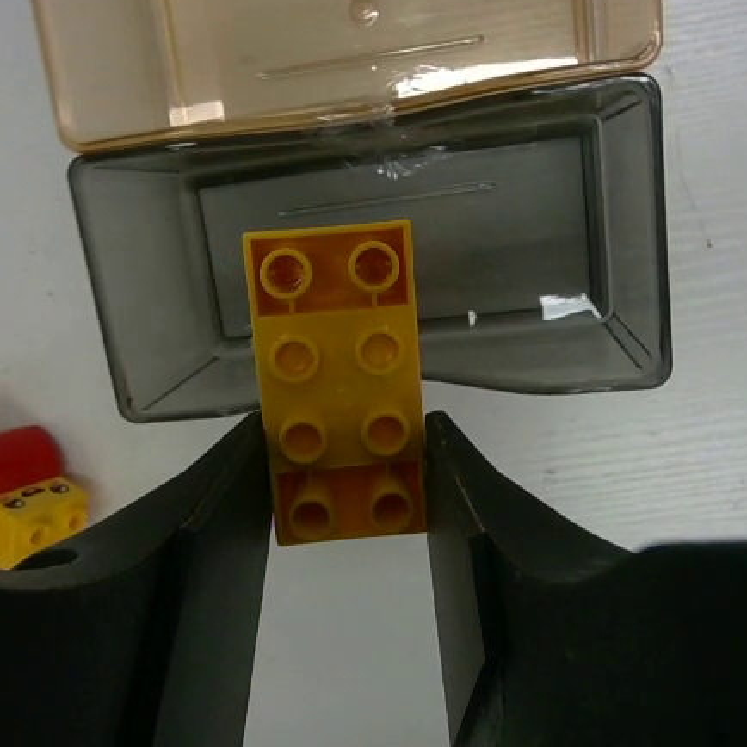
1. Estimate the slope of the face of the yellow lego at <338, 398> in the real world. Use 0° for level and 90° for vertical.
12 deg
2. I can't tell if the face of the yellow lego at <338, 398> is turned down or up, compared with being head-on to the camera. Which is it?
Down
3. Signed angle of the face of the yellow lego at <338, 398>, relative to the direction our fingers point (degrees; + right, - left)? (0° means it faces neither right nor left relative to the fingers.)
3
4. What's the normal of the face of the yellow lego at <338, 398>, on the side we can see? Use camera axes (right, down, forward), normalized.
(0.03, 0.20, -0.98)
